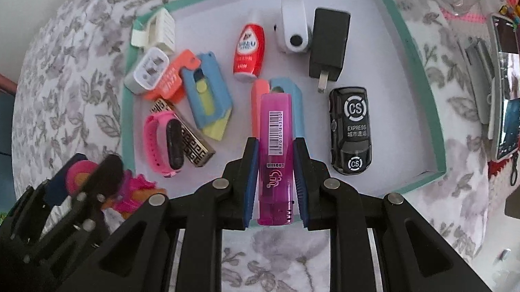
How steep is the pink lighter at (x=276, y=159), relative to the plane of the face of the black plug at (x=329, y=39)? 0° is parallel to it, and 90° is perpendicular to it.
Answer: 11 degrees
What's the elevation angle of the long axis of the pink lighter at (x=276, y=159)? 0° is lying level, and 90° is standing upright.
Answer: 4 degrees
